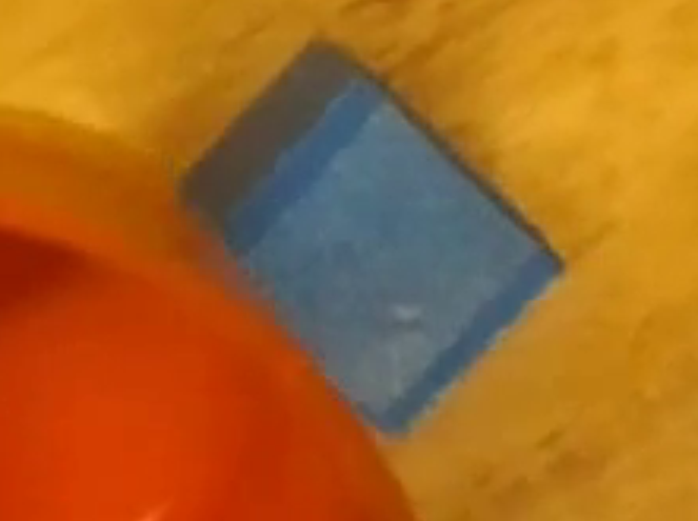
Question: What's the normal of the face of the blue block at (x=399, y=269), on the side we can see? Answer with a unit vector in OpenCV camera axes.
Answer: x=0.13, y=0.32, z=-0.94

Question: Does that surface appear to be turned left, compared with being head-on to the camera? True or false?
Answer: False.

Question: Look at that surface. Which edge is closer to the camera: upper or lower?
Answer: Upper.

